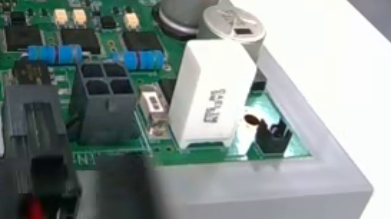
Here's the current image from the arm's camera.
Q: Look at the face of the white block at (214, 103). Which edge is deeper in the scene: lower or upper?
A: the lower edge
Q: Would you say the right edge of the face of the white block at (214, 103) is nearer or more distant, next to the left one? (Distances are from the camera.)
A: more distant
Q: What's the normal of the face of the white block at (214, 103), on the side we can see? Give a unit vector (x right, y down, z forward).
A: (0.36, 0.62, -0.69)
